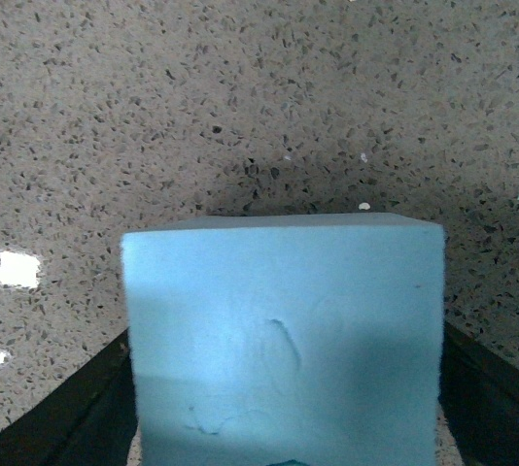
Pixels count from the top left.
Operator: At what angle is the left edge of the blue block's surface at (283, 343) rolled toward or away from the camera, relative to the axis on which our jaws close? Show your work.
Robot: Normal (right, down, forward): x=-0.12, y=0.06, z=-0.99
Line between the fingertips: x=1.00, y=0.02, z=0.03
Result: 9 degrees away.
